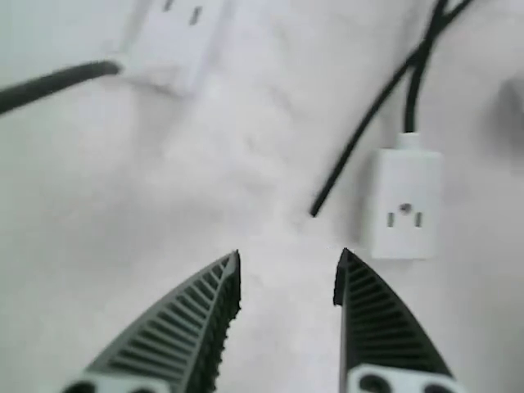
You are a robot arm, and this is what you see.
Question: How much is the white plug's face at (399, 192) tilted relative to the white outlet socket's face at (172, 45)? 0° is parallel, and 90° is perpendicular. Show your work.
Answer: Normal (right, down, forward): (0.00, 0.25, -0.97)
Other normal: (0.00, 0.35, -0.94)
Result: 6°

